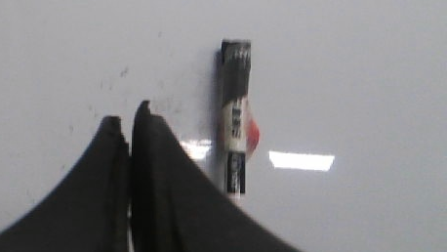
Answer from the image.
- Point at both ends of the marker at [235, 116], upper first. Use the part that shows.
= [234, 40] and [236, 196]
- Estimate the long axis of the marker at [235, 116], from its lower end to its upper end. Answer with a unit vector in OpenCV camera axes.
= [0.01, -0.99, 0.14]
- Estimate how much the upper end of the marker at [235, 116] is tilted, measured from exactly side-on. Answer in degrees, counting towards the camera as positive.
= -9
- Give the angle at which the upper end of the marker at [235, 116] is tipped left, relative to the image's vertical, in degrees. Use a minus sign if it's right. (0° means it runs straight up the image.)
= 1
